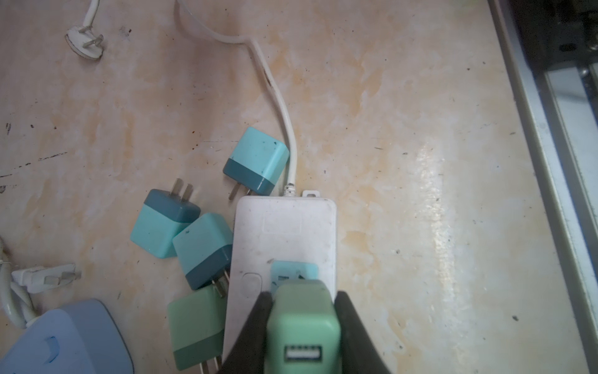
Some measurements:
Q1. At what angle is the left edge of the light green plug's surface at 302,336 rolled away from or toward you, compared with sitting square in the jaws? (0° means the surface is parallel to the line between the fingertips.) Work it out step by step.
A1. Normal (right, down, forward): [0.02, 0.01, -1.00]
Line between the fingertips: [1.00, 0.00, -0.01]
Result: 2 deg toward.

